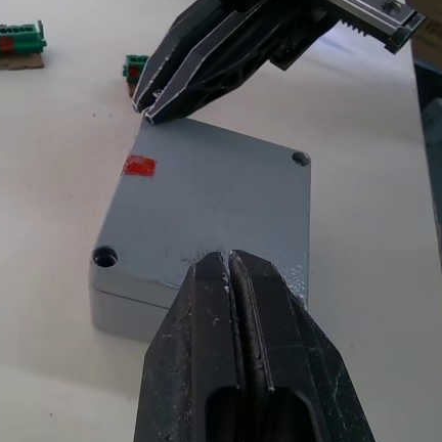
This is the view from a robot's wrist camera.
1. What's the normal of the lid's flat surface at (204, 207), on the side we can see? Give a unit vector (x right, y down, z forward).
(0.28, -0.53, -0.80)
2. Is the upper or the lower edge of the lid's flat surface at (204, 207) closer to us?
Lower
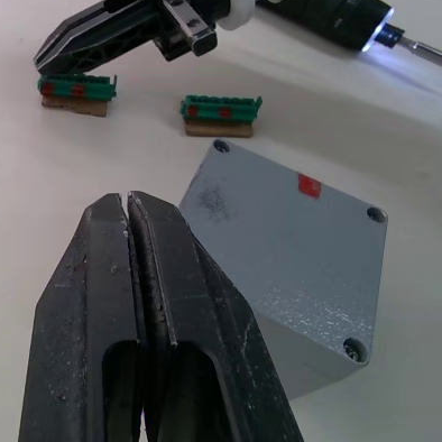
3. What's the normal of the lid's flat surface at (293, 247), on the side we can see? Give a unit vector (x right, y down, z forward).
(0.32, -0.54, -0.78)
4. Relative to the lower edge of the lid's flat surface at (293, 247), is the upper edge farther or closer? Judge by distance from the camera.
Farther
